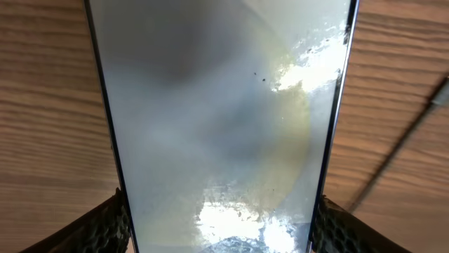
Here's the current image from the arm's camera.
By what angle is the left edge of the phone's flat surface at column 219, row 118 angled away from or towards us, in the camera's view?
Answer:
3° away from us.
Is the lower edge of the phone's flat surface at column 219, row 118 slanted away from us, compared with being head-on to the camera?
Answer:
Yes.
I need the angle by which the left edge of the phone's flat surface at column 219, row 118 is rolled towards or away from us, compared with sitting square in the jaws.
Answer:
2° away from us.
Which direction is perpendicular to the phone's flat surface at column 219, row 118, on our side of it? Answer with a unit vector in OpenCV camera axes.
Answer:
(-0.03, 0.31, -0.95)
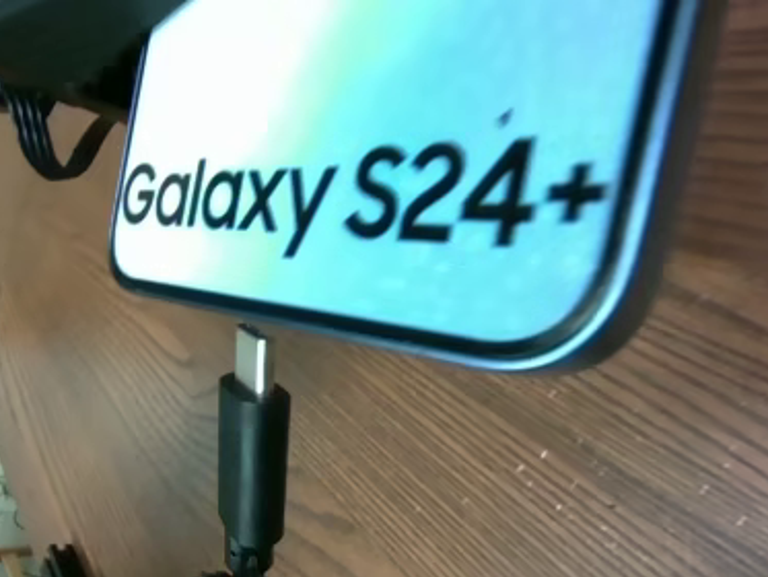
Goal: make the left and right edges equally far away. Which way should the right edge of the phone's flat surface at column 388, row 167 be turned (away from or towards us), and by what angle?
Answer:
Turn it 38° away from us.
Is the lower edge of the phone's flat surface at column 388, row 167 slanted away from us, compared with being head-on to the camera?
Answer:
No.
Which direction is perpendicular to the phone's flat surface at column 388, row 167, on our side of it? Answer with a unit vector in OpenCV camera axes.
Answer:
(-0.59, -0.17, -0.79)
